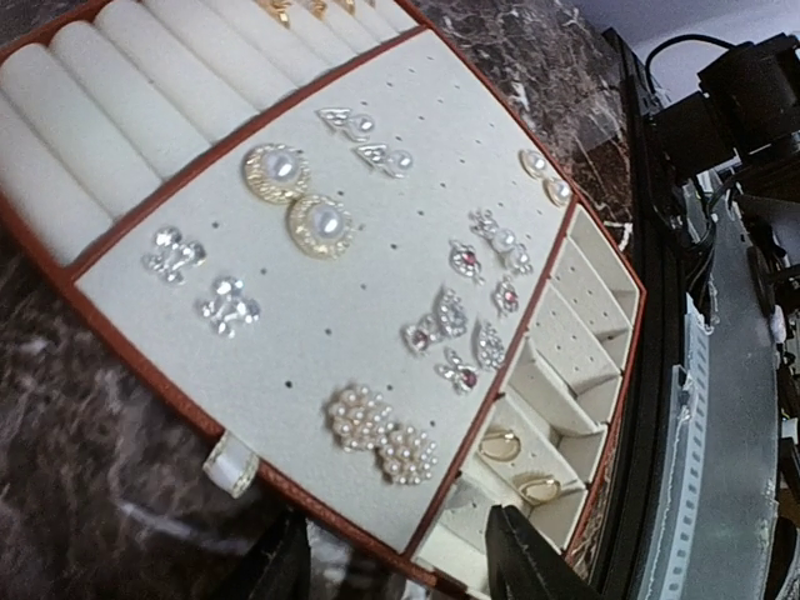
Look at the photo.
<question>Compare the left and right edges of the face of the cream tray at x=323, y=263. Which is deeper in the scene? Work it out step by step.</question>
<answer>Normal (right, down, forward): [0.53, -0.25, -0.81]
Result: right</answer>
